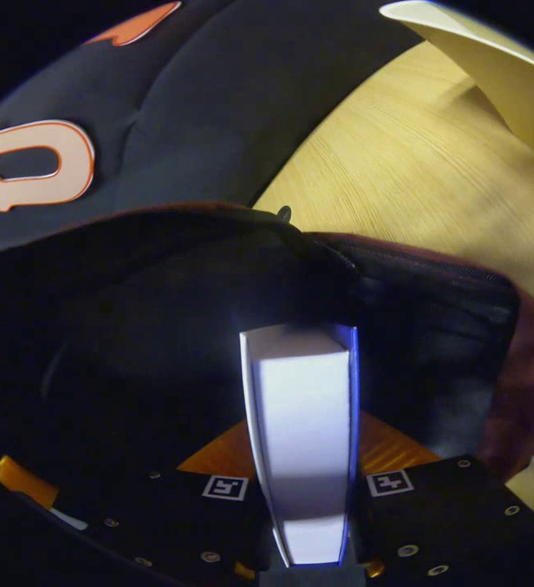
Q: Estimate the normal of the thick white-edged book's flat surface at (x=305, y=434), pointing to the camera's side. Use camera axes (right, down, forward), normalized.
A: x=-0.04, y=-0.08, z=-1.00
